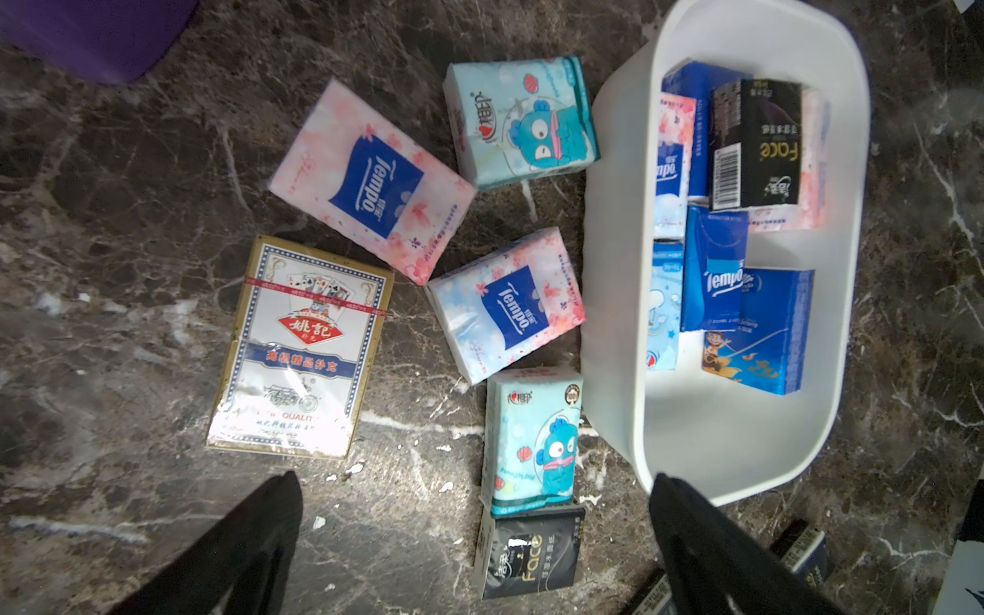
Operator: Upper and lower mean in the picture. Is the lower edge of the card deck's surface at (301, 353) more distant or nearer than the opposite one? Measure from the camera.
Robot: more distant
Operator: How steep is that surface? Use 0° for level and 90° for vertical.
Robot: 1 deg
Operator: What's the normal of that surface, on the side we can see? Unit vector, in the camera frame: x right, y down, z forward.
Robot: (0.35, 0.13, -0.93)
